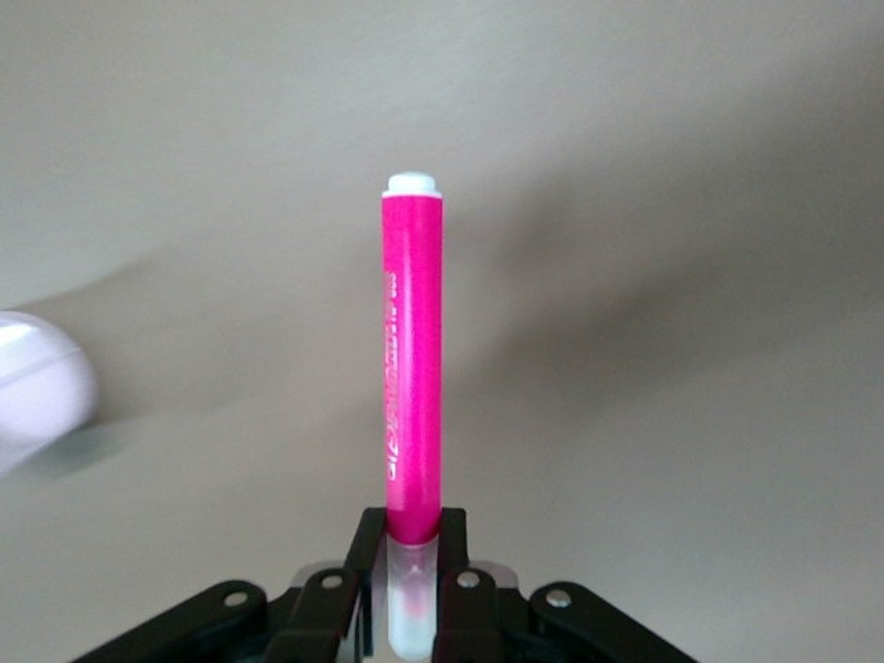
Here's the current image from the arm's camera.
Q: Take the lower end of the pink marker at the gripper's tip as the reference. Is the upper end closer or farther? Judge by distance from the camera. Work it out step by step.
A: Ends: upper <412, 173>; lower <413, 543>
Axis, lower to upper (right, down, forward): (0.01, -0.98, -0.20)
Result: closer
